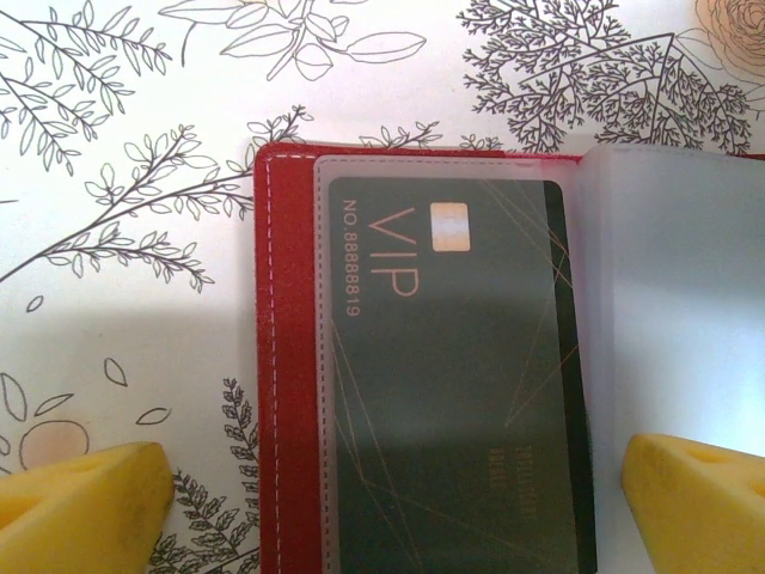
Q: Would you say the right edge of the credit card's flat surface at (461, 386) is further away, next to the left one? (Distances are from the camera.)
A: Yes
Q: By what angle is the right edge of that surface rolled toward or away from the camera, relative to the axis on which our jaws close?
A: 8° away from the camera
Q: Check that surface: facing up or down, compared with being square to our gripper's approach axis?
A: Up
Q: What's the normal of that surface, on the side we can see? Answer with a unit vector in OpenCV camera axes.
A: [0.12, -0.15, -0.98]
